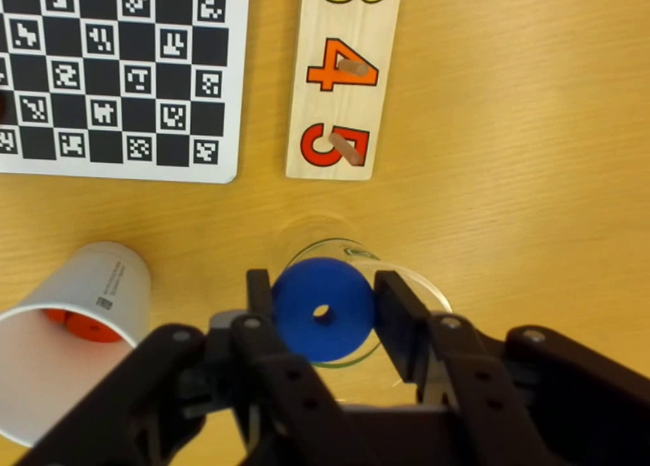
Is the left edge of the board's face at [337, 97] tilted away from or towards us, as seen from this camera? towards
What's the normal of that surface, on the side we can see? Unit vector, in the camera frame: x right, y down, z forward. (0.20, 0.38, -0.90)
